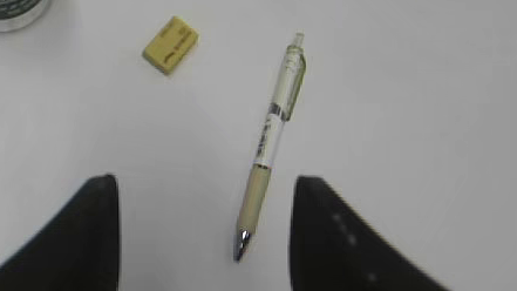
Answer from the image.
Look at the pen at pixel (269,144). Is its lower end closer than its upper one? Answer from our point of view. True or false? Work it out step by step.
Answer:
Ends: lower (234,259); upper (303,34)
Axis, upper to lower (right, down, forward): x=-0.30, y=0.91, z=-0.29
Result: true
